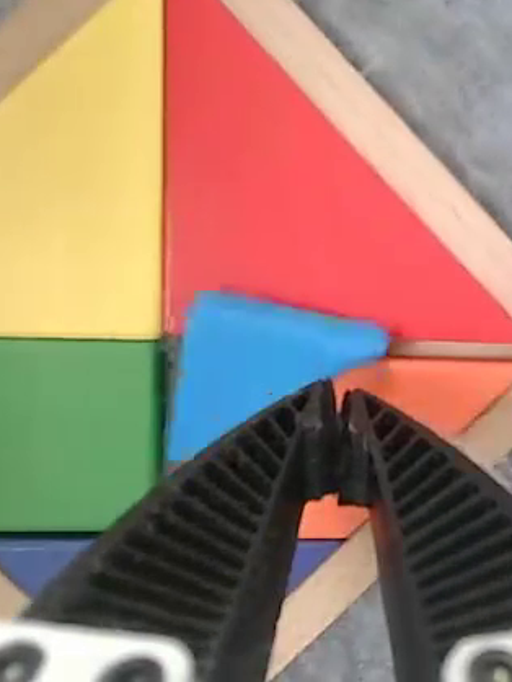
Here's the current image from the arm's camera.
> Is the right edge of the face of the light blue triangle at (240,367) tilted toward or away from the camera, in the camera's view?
toward the camera
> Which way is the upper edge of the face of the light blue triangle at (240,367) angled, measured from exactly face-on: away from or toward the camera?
toward the camera
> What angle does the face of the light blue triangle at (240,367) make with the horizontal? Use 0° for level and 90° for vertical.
8 degrees
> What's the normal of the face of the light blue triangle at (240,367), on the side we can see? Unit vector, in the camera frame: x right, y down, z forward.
x=-0.16, y=0.19, z=-0.97
